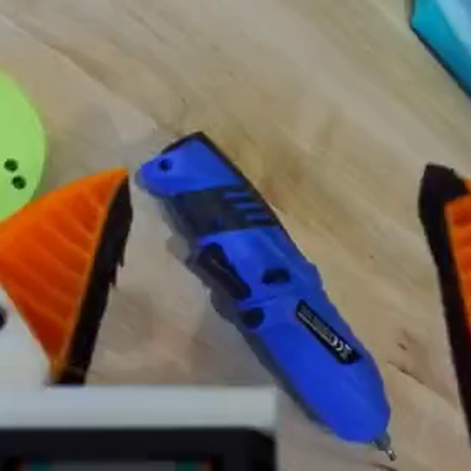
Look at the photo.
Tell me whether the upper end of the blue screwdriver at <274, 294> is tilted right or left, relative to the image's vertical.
left
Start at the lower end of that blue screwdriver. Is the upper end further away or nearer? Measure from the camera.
nearer
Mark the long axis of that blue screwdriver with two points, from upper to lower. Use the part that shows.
<171, 144> and <390, 461>
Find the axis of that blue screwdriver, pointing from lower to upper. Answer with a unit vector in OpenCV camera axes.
(-0.56, -0.81, -0.18)
